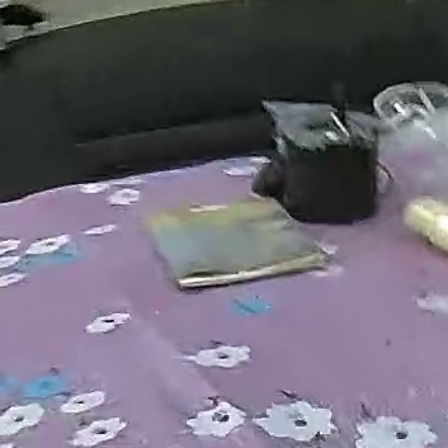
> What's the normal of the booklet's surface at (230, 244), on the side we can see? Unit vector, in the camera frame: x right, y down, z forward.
[-0.07, -0.93, -0.36]
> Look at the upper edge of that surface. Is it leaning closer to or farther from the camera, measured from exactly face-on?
Farther from the camera.
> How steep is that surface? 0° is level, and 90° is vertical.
2 degrees.
